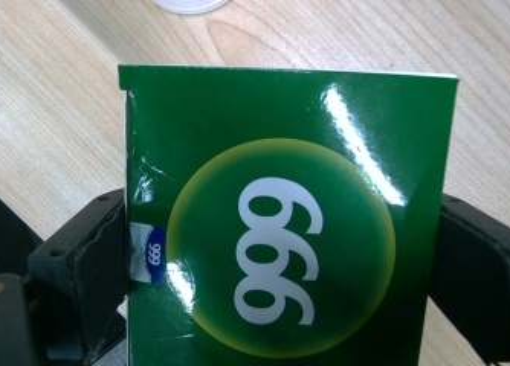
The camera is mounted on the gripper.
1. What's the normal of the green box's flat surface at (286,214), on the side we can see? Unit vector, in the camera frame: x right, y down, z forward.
[-0.01, 0.14, -0.99]
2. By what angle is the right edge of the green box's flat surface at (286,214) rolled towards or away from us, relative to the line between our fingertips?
3 degrees towards us.
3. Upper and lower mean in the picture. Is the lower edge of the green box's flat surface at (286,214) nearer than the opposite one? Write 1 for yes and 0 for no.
0
